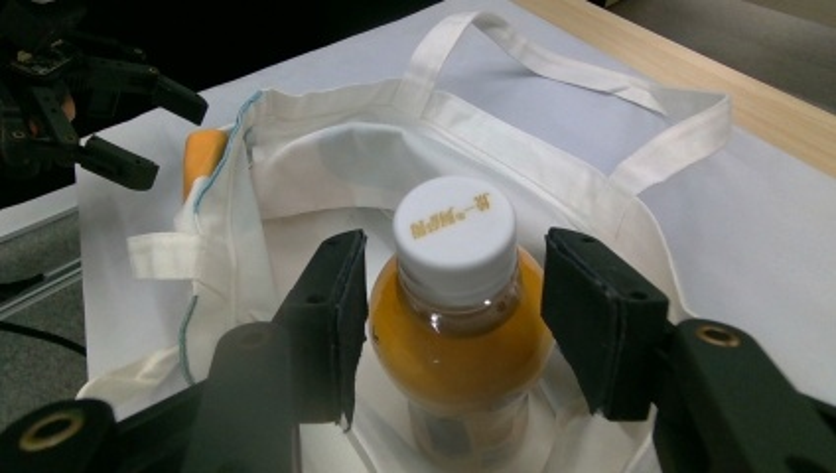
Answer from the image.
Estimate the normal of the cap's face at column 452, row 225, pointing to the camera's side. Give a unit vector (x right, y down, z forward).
(-0.12, -0.58, -0.80)
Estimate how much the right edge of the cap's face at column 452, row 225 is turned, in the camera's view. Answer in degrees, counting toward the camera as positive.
4
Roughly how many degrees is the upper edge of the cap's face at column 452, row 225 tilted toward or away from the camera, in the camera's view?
37° away from the camera
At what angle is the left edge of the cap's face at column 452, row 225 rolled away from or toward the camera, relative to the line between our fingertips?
8° away from the camera
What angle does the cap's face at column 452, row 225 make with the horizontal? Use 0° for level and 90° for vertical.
1°
